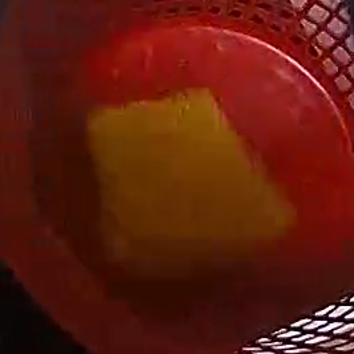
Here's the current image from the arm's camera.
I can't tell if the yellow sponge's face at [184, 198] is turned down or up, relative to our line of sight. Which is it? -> up
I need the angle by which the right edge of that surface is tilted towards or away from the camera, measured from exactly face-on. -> away from the camera by 15 deg
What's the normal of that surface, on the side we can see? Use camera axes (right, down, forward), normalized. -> x=0.23, y=-0.34, z=-0.91
